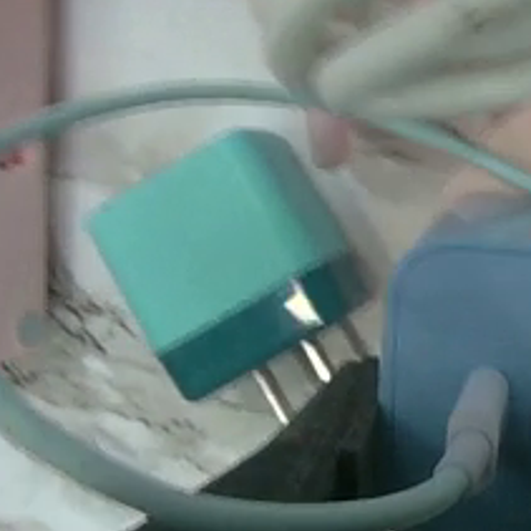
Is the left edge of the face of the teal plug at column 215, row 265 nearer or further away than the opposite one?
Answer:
further away
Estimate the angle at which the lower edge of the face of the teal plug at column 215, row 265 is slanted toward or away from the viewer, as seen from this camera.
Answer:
5° away
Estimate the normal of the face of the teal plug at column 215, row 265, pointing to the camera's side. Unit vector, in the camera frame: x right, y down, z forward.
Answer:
[-0.32, 0.08, -0.94]
